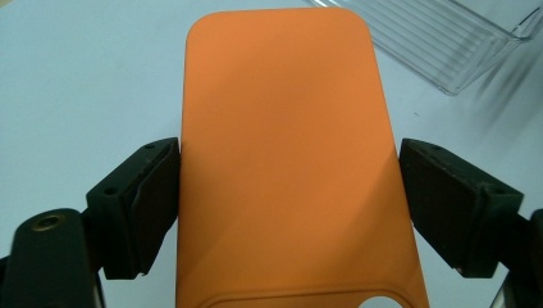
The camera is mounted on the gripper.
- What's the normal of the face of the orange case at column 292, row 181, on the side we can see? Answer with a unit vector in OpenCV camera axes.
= (0.05, -0.27, -0.96)
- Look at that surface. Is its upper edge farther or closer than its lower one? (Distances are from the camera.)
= Farther.
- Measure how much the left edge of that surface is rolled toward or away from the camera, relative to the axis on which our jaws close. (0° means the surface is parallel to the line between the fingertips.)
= 3° toward.
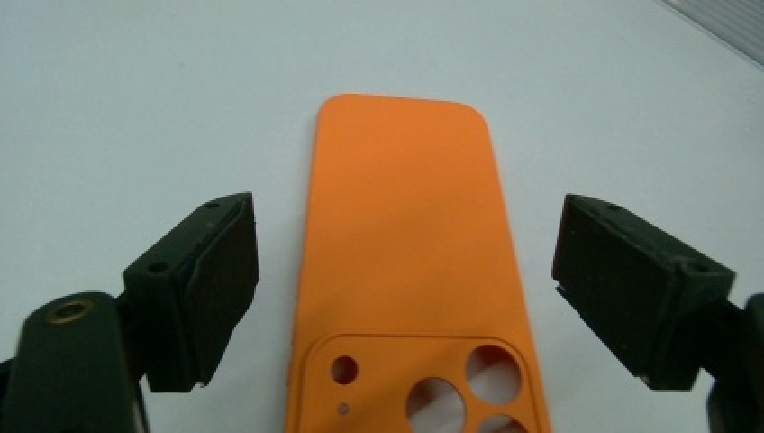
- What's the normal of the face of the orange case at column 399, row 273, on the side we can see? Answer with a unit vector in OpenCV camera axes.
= (0.12, -0.52, -0.85)
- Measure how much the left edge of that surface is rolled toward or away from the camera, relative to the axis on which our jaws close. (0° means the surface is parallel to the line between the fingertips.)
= 7° toward.
